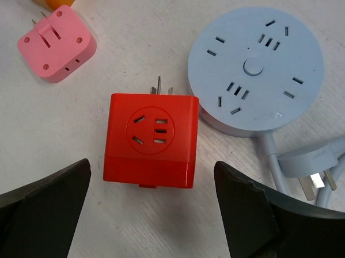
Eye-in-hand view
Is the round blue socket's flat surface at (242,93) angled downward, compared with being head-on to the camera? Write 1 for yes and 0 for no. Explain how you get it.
Normal (right, down, forward): x=-0.08, y=-0.19, z=-0.98
Result: 0

